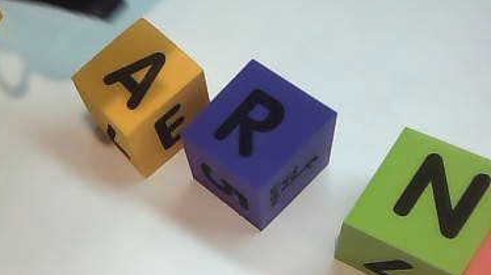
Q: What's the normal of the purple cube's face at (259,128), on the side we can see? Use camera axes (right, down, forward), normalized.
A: [-0.07, -0.47, -0.88]
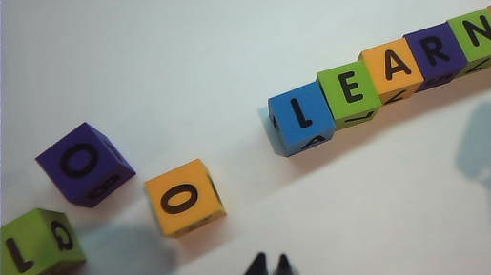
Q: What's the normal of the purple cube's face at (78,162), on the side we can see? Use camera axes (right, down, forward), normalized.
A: [-0.06, -0.23, -0.97]
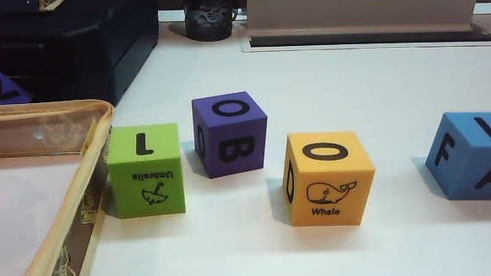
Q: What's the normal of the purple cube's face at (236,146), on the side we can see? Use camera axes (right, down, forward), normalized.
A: [0.34, 0.49, -0.80]
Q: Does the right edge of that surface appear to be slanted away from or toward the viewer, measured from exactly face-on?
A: away
